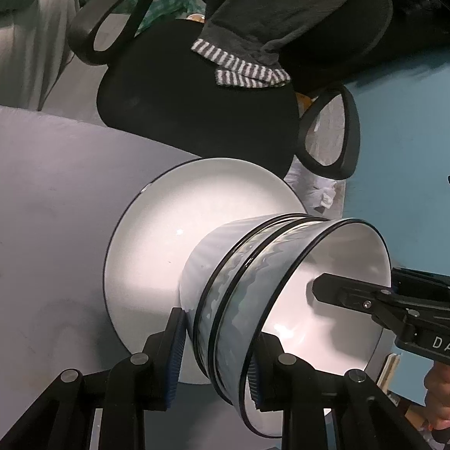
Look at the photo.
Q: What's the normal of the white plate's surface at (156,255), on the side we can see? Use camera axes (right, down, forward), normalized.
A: x=0.50, y=0.00, z=-0.87
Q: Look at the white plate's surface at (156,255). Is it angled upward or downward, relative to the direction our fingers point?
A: upward
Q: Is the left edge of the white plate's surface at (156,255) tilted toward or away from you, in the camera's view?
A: toward me
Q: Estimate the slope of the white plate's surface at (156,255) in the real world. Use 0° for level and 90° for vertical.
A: 2°
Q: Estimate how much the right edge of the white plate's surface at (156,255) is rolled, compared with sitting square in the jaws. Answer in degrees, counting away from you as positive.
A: 26
